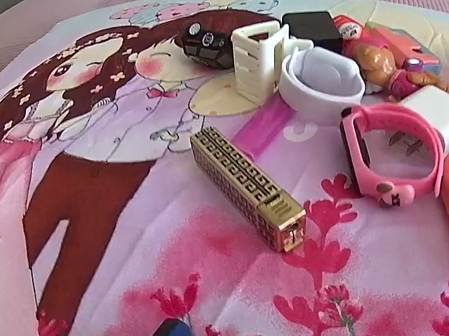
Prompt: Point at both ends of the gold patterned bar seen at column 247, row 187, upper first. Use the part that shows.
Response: column 194, row 132 and column 301, row 242

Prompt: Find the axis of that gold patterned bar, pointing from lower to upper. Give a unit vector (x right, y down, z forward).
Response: (-0.52, -0.54, 0.66)

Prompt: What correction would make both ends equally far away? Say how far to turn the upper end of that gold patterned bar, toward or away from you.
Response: turn it 39 deg toward me

